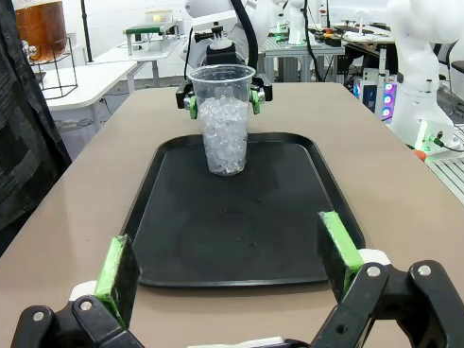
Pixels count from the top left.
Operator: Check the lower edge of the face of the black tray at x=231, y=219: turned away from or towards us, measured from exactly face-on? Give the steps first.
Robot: Normal (right, down, forward): (-0.04, -0.85, -0.52)
Result: towards
